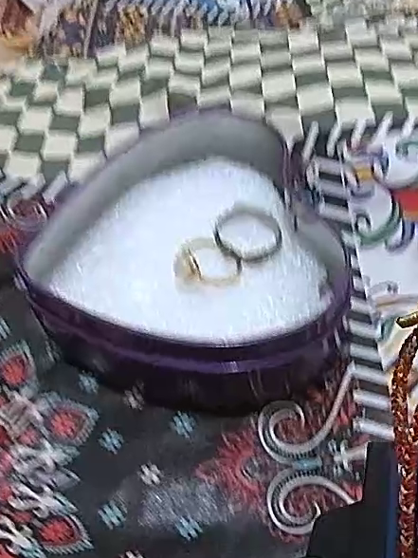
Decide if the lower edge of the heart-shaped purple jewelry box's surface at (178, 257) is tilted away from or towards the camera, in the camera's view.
Towards.

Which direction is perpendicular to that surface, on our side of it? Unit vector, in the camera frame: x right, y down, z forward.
(0.02, -0.68, -0.74)

